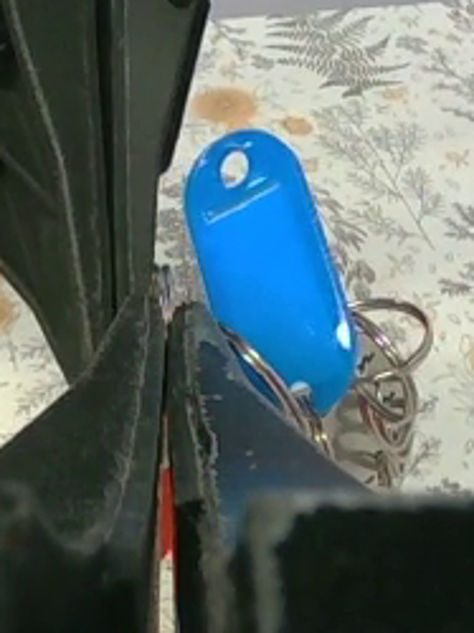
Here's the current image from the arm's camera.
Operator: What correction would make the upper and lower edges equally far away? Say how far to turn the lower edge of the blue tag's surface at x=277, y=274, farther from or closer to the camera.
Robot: turn it farther from the camera by 7 degrees
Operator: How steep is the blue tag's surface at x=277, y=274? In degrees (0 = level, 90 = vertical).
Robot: 41 degrees
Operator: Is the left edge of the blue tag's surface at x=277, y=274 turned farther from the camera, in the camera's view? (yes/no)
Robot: yes
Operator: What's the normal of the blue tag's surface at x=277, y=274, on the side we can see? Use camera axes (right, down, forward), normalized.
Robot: x=-0.26, y=-0.07, z=-0.96
